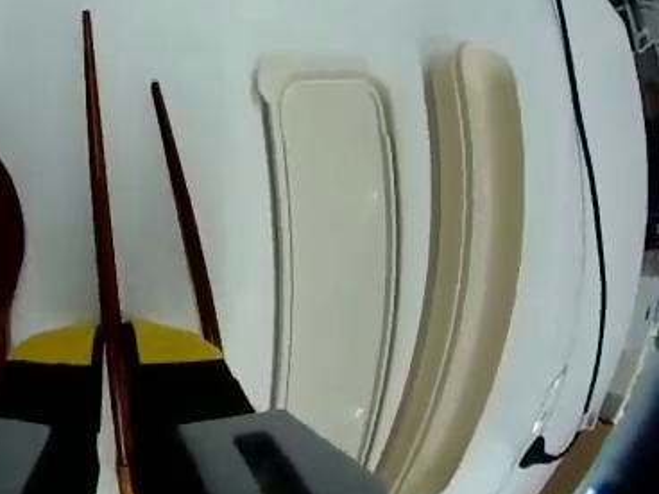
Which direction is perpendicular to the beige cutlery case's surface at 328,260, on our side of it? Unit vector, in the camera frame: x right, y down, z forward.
x=0.50, y=0.12, z=-0.86
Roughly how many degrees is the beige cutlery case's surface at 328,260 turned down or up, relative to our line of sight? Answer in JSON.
{"direction": "down", "degrees": 11}
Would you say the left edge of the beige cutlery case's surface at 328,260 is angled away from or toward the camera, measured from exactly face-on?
toward
